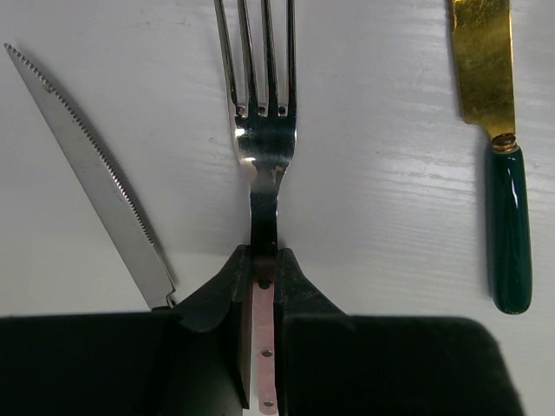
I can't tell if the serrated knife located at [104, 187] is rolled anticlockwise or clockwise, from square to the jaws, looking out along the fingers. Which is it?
anticlockwise

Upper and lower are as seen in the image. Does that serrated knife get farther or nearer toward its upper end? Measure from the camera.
nearer

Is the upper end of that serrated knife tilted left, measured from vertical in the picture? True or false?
true

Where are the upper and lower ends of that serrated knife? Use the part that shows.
[20, 39] and [172, 305]

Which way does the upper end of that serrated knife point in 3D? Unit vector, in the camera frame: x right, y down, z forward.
x=-0.26, y=-0.85, z=-0.46

